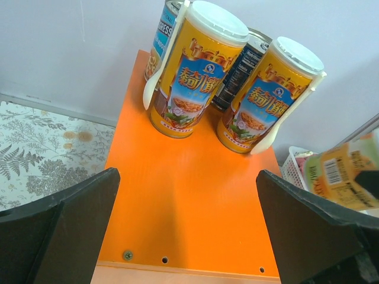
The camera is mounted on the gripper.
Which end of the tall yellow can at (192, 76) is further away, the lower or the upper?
lower
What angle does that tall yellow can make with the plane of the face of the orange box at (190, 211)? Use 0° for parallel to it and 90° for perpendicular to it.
90 deg
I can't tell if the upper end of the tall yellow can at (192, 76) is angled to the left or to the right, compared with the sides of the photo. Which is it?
right
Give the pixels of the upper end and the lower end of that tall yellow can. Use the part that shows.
(224, 9) and (165, 134)
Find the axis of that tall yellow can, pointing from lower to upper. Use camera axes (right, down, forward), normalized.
(0.38, -0.64, -0.67)
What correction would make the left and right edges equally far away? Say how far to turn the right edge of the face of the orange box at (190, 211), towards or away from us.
turn it towards us by 25 deg
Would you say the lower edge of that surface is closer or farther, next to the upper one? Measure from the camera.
closer
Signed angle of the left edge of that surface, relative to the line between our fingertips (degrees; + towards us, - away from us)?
22
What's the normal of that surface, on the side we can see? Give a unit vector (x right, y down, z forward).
(0.38, -0.63, -0.67)
